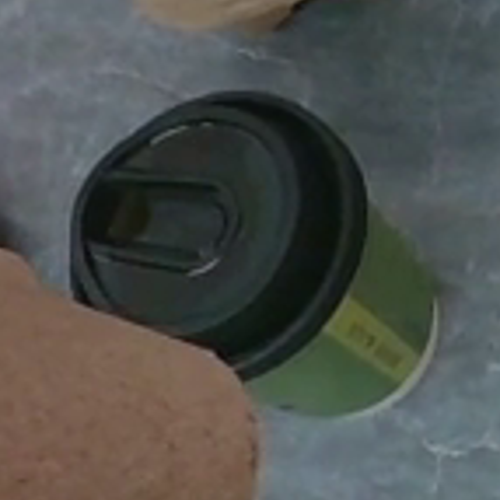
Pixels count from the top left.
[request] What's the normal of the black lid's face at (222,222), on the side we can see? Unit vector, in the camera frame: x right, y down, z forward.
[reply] x=-0.44, y=-0.32, z=-0.84
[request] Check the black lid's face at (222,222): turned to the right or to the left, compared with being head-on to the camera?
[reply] to the left
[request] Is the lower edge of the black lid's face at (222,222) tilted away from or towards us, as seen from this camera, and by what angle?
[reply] 22° towards us
